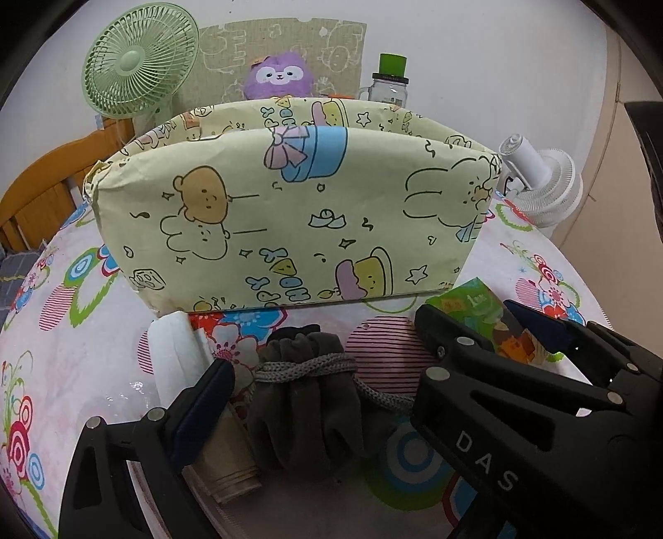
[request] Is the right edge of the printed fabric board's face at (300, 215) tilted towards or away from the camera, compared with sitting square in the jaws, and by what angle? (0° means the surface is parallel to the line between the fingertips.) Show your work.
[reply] Normal (right, down, forward): [0.19, 0.70, -0.69]
Line between the fingertips: [1.00, 0.01, 0.00]
Result: Away from the camera by 11°.
